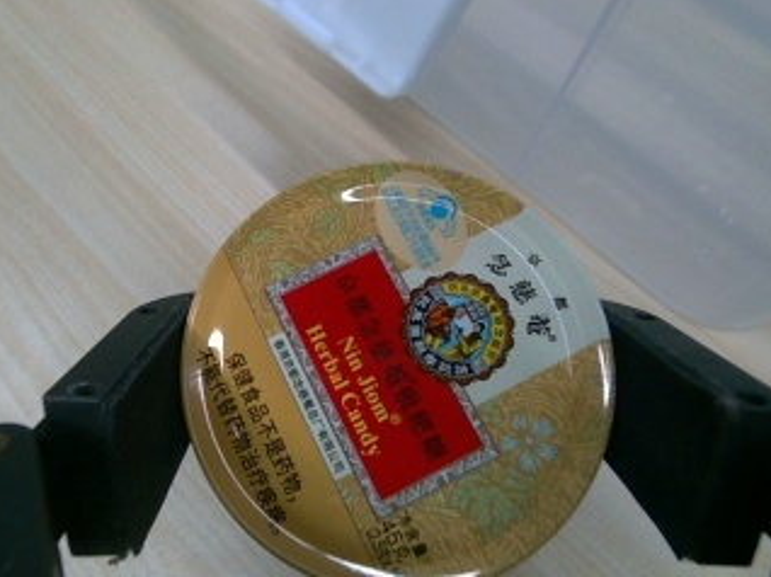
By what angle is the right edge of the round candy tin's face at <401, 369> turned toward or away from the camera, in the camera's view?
away from the camera by 6°
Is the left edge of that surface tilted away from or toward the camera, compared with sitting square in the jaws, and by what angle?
away from the camera by 2°
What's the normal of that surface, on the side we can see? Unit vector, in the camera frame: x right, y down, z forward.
(0.07, -0.21, -0.97)
